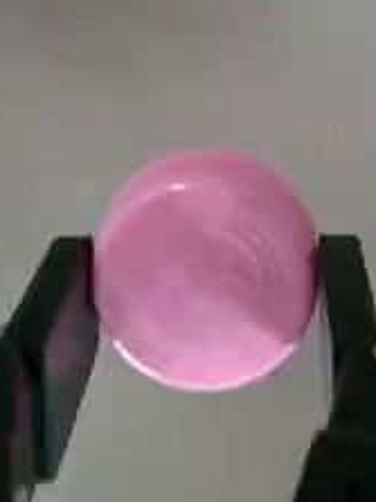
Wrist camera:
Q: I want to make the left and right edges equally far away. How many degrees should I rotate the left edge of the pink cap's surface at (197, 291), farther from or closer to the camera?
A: Turn it 6° closer to the camera.
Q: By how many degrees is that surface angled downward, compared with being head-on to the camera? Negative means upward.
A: 20
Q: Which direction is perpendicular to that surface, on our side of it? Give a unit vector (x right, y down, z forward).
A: [-0.11, 0.31, -0.94]
